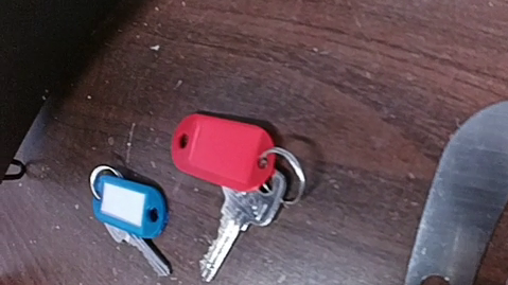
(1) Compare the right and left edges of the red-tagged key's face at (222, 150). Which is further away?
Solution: the left edge
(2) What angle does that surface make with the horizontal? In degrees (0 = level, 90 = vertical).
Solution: 3 degrees
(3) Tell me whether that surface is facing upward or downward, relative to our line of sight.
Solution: upward
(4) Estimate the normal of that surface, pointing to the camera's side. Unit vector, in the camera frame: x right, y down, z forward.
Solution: x=-0.60, y=-0.13, z=-0.79
